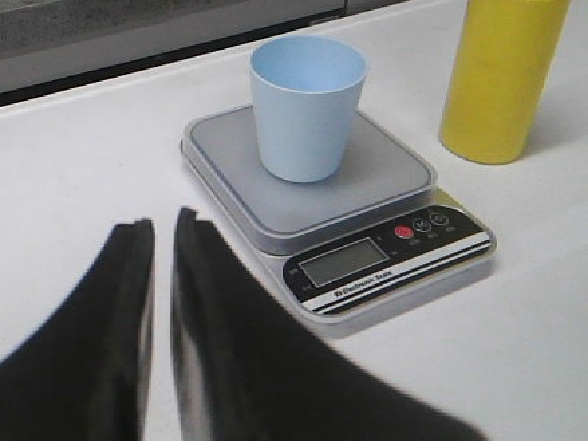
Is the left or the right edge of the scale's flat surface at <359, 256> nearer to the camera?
left
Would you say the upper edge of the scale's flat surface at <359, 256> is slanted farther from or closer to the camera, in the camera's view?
farther
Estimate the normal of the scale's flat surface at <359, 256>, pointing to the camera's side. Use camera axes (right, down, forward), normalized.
x=0.13, y=-0.66, z=-0.74
